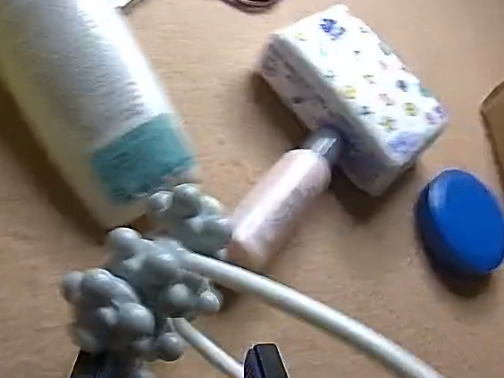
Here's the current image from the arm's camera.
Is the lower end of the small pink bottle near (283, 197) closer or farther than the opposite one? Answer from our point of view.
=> Closer.
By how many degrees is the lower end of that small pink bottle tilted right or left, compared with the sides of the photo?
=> Left by 37°.
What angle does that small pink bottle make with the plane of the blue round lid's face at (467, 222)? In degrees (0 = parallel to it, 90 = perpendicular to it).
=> 3°.
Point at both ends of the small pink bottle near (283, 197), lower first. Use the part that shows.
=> (233, 263) and (332, 131)
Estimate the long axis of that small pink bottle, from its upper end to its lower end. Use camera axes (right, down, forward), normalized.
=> x=-0.50, y=0.60, z=-0.62
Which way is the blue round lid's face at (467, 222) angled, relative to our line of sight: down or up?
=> Up.
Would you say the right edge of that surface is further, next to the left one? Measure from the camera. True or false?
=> True.
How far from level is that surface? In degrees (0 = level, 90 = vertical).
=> 2°.
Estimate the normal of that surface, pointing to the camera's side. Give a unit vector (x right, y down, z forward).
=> x=0.36, y=-0.45, z=-0.81
